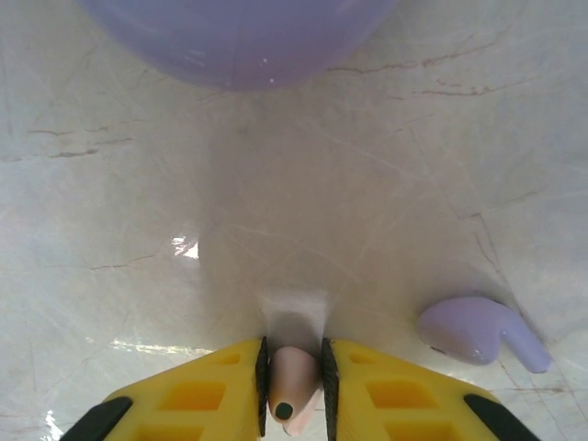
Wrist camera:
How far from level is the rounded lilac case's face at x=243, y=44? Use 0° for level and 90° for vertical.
0 degrees
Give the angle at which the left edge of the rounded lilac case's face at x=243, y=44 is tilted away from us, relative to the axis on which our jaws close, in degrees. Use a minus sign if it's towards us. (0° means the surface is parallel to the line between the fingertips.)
4
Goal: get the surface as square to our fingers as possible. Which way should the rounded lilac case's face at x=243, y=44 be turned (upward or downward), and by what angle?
Turn it up by 1 degree
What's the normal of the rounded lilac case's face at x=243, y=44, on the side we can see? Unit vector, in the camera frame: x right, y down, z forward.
(-0.06, 0.46, -0.89)
